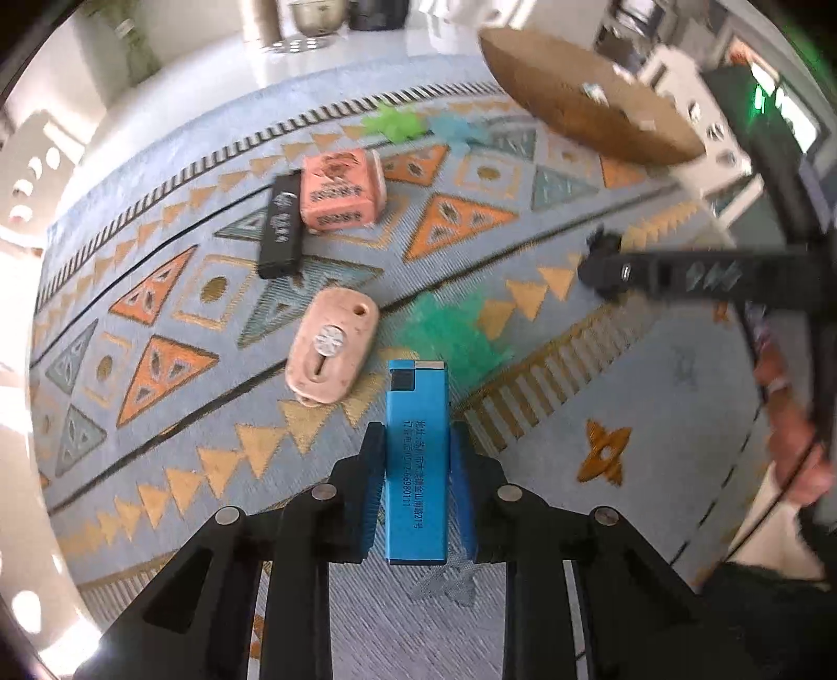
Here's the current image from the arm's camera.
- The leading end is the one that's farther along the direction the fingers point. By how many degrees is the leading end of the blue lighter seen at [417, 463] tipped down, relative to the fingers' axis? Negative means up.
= -53
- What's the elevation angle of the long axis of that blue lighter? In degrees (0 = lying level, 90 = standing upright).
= 2°
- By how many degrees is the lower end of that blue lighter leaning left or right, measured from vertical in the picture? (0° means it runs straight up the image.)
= 0°
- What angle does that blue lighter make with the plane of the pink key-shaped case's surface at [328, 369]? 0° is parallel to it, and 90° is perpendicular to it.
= 4°
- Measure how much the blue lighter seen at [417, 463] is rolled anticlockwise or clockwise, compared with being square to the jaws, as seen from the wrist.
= 0°
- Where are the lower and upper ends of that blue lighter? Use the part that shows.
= [417, 564] and [416, 360]
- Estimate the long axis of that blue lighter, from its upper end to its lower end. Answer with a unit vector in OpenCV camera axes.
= [0.01, 0.92, -0.39]
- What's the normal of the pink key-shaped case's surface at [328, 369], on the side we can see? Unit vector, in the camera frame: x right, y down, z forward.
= [0.08, -0.33, -0.94]
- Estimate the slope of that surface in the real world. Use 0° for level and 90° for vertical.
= 2°
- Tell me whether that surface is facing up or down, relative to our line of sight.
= Up
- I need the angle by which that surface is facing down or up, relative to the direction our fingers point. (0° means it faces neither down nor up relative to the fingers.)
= Up by 33°
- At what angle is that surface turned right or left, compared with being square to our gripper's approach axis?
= Right by 4°
